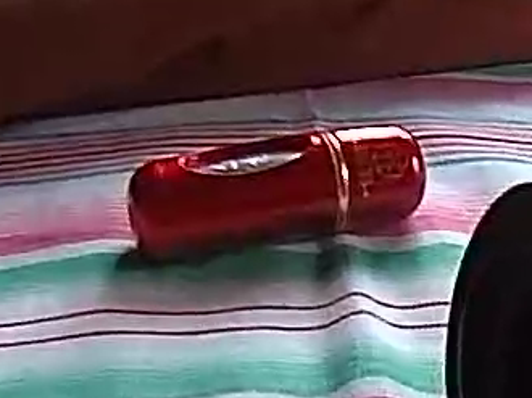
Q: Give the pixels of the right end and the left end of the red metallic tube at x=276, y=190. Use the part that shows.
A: x=425, y=170 and x=128, y=217
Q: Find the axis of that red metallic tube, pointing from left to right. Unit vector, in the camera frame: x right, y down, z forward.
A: [0.97, -0.14, 0.21]
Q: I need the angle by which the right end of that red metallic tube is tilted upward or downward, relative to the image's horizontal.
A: 9 deg up.
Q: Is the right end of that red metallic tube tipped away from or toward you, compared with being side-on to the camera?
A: Away.
